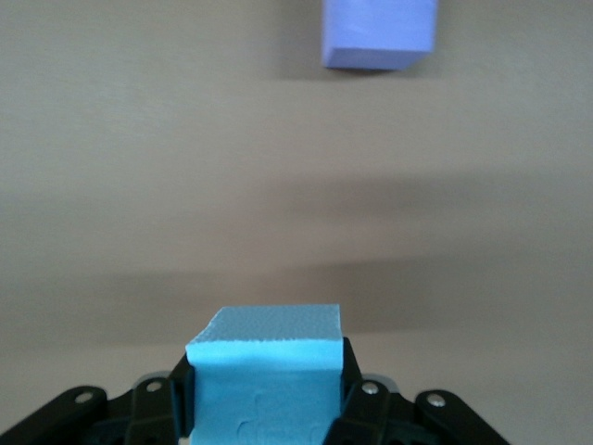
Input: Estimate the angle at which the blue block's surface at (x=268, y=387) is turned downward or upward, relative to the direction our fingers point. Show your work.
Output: Normal (right, down, forward): [-0.08, 0.01, -1.00]
Fingers: [0.00, -0.11, 0.99]
Result: upward by 6 degrees
